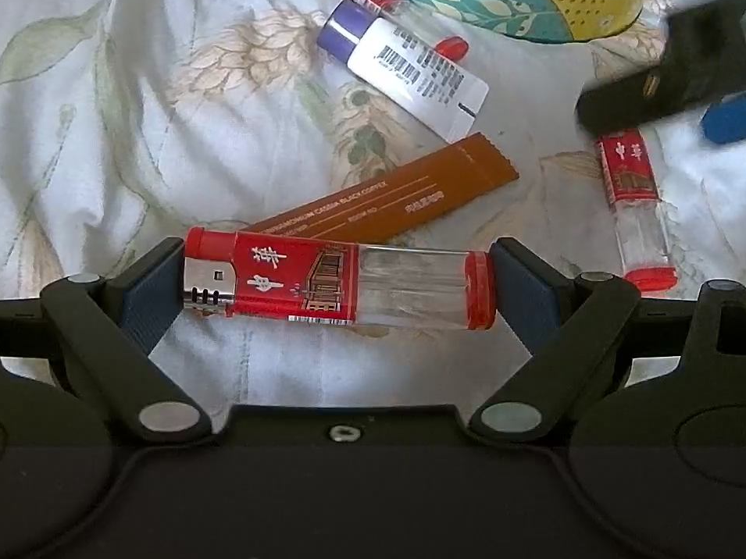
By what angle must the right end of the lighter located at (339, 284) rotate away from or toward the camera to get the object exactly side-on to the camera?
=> turn it toward the camera by 1 degree
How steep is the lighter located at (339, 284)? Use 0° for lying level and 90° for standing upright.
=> 11 degrees
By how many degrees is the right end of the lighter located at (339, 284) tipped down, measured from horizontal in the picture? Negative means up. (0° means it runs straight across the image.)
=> 5
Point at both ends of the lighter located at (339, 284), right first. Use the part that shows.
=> (496, 294) and (182, 266)
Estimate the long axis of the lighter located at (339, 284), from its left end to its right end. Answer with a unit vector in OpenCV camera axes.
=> (0.99, 0.08, 0.08)
